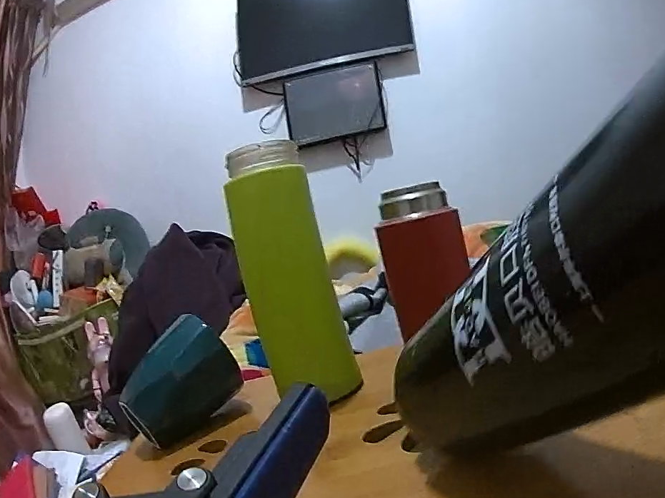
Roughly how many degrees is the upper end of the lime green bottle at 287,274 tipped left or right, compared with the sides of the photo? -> left by 14°
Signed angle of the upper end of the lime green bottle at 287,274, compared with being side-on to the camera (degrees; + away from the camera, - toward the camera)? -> -4
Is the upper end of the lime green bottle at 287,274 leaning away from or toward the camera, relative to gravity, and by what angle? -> away by 1°
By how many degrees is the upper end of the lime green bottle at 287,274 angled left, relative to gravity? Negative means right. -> 0
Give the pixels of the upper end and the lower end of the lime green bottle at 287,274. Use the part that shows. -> 260,142 and 327,404
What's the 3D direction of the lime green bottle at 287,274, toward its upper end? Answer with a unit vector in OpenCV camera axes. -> x=-0.24, y=-0.97, z=-0.04
